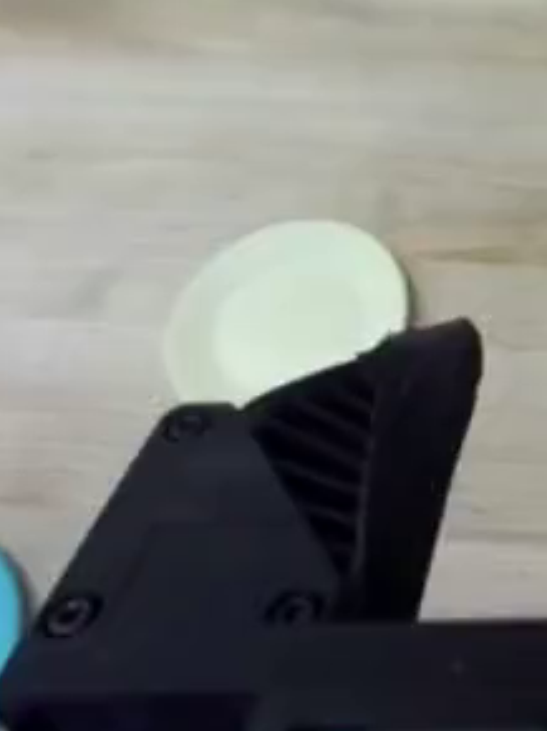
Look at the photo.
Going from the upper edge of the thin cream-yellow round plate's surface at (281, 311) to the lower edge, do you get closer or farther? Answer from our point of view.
Closer

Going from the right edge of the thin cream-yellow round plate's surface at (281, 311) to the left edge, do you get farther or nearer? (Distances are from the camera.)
Farther

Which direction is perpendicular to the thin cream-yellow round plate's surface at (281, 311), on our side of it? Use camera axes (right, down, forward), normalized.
(-0.42, -0.38, -0.82)

